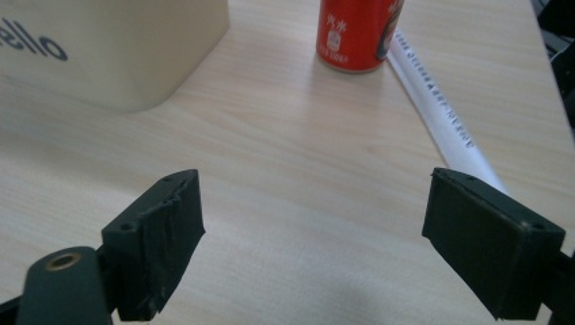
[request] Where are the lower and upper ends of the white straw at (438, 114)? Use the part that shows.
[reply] (492, 198) and (387, 35)
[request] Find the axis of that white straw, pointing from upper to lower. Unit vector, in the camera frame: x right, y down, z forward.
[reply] (0.19, 0.82, -0.55)
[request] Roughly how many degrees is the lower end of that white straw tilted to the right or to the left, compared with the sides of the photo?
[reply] 33° to the right
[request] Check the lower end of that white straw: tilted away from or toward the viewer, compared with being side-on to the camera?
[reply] Toward the viewer
